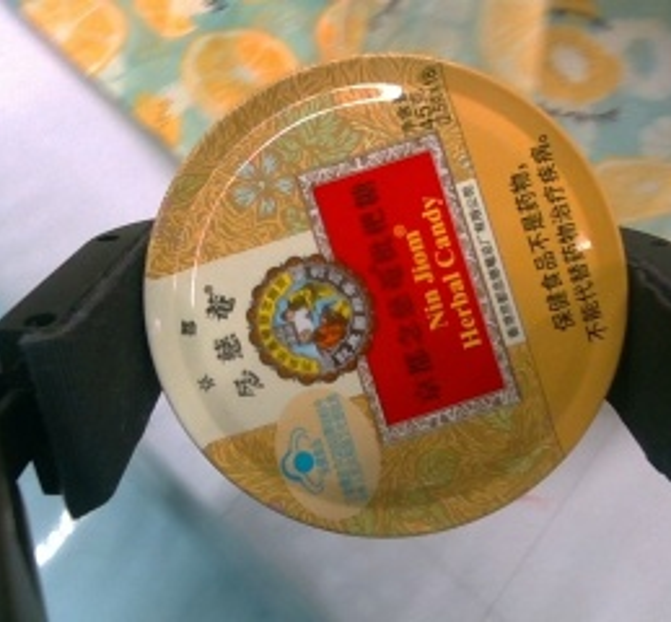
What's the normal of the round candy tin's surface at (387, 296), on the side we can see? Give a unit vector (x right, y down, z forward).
x=0.01, y=0.03, z=-1.00
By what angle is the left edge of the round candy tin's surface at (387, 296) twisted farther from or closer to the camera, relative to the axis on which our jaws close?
closer by 1°
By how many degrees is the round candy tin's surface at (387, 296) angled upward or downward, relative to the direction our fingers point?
up by 16°
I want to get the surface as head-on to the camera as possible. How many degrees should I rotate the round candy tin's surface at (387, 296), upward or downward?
0°
